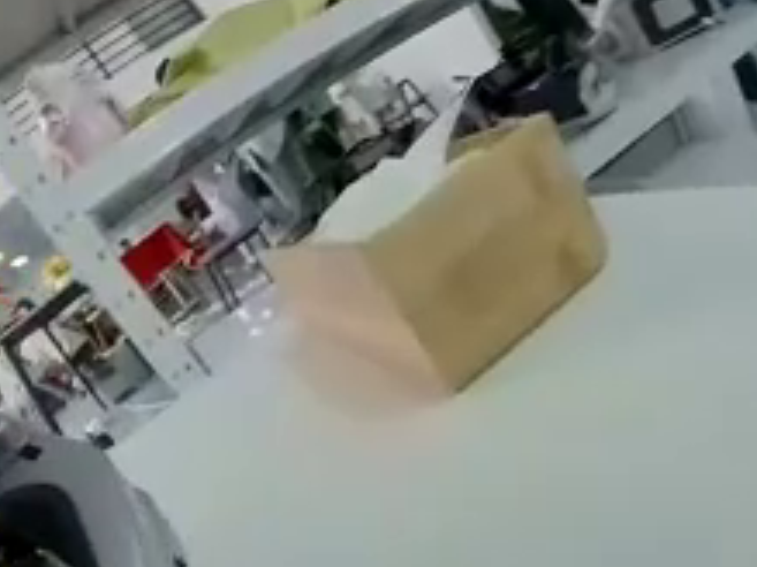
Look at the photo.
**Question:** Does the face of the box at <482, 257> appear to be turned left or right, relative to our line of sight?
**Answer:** Right

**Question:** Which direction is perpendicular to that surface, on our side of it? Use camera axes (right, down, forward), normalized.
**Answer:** (0.38, 0.01, -0.92)

